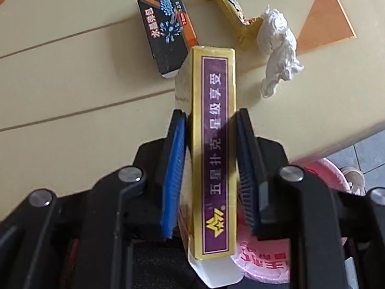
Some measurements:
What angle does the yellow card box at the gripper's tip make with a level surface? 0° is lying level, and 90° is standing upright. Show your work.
Ends: upper (x=209, y=46); lower (x=210, y=259)
Axis, lower to upper (right, down, forward): x=0.01, y=-1.00, z=-0.03
Up: x=-0.03, y=-0.05, z=-1.00
Result: 4°
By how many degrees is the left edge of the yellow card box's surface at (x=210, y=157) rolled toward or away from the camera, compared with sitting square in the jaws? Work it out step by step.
Normal (right, down, forward): x=0.24, y=0.03, z=-0.97
Line between the fingertips: x=1.00, y=0.01, z=-0.05
Result: toward by 16°
